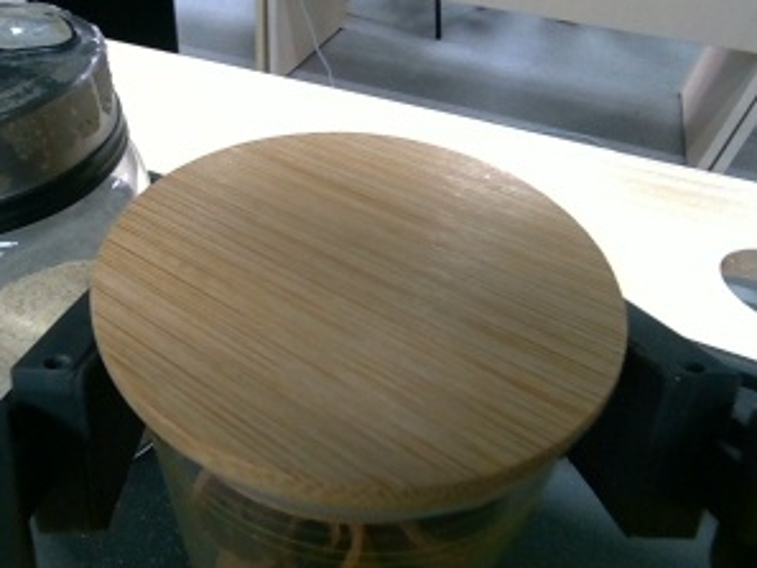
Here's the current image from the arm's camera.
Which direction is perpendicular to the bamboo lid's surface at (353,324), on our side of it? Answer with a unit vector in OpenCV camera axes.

x=0.08, y=-0.68, z=-0.73

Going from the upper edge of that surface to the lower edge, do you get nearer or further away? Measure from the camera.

Nearer.

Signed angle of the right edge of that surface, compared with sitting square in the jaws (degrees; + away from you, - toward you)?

-2

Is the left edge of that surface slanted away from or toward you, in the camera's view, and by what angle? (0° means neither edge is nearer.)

4° toward me.

